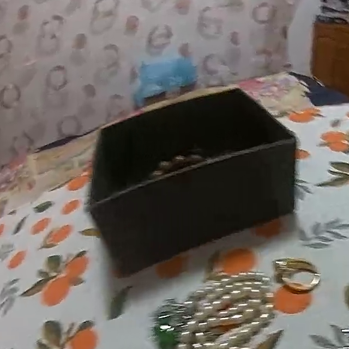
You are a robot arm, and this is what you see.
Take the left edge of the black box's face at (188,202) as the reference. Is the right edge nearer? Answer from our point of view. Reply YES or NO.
NO
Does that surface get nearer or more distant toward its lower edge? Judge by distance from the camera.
More distant.
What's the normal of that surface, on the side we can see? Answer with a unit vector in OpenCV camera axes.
[0.17, 0.47, -0.87]
